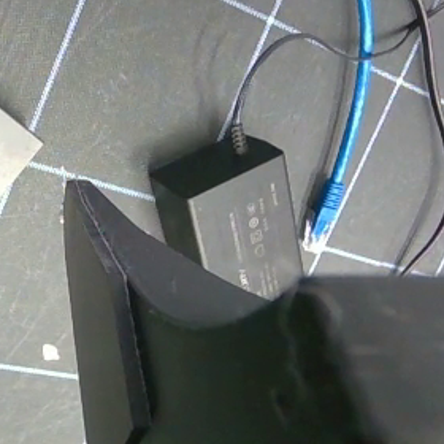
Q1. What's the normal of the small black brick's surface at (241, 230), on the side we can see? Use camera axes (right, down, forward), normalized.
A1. (0.58, 0.37, -0.72)

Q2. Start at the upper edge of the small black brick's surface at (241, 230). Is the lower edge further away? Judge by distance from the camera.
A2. yep

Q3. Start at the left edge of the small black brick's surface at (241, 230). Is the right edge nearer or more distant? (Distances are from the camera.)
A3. more distant

